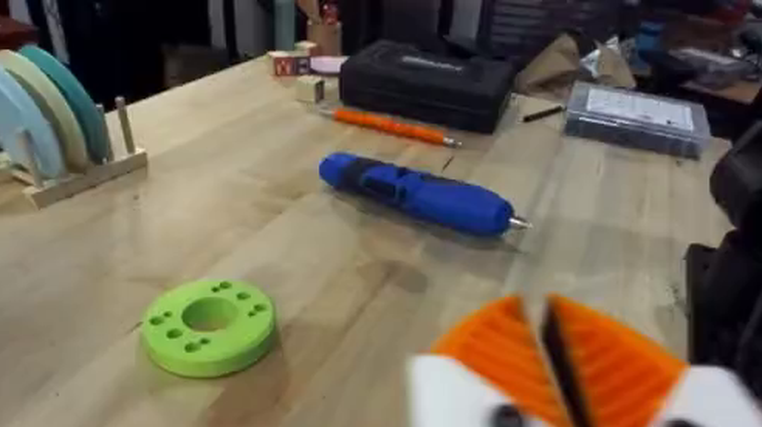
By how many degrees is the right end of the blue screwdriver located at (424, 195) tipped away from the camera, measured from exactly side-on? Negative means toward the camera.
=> -22
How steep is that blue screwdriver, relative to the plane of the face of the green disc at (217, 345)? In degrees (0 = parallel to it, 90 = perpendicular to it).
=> 2 deg.
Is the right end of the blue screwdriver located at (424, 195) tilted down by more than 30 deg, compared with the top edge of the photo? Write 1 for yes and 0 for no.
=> 0
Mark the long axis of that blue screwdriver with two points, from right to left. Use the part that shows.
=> (528, 226) and (320, 163)
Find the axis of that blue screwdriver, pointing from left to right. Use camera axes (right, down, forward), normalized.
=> (0.86, 0.28, -0.42)
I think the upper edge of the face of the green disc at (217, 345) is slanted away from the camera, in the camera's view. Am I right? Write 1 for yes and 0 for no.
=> 1
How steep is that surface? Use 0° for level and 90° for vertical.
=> 0 deg.
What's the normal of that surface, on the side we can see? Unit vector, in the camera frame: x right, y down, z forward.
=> (0.08, -0.87, -0.49)
